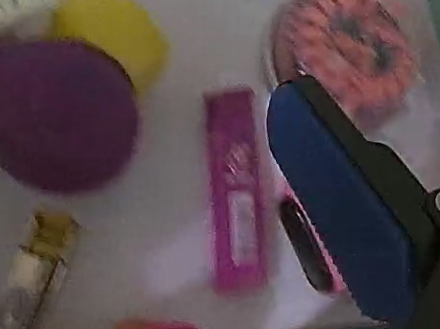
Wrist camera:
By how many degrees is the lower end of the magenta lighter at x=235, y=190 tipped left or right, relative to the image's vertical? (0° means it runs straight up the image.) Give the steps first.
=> Ends: lower x=240, y=291; upper x=226, y=88
Result: Right by 4 degrees.
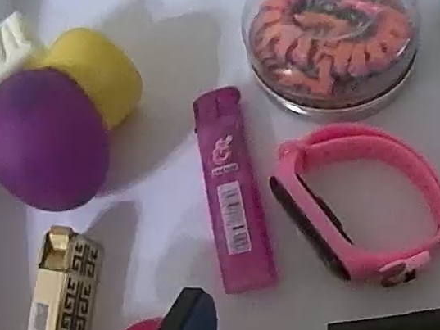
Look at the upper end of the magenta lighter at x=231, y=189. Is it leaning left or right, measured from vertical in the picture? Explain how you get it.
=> Ends: upper x=213, y=88; lower x=252, y=290
Result: Left.
